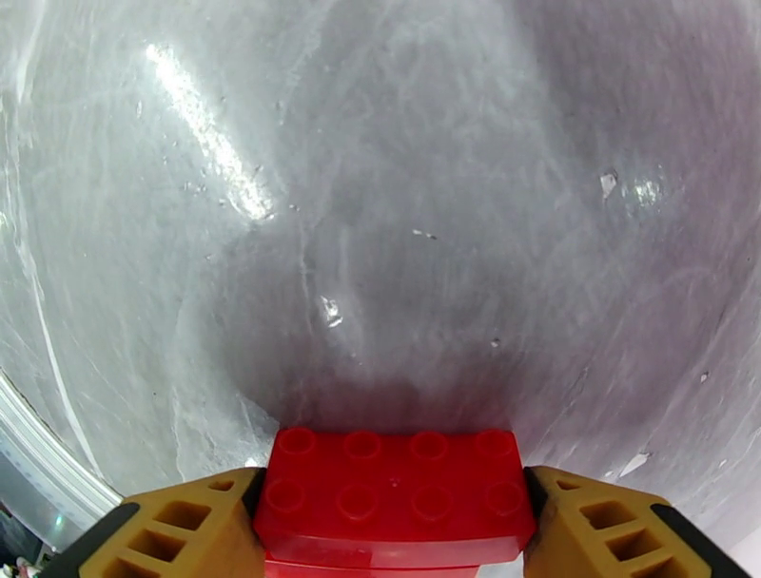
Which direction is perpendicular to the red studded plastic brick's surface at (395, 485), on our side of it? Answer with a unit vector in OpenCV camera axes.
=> x=0.01, y=-0.78, z=-0.63
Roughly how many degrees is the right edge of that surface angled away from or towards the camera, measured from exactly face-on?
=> away from the camera by 2°
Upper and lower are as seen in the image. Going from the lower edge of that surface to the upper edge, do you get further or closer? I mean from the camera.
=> further
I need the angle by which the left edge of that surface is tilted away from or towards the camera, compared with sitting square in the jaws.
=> towards the camera by 2°
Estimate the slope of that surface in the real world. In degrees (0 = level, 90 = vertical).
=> 81°
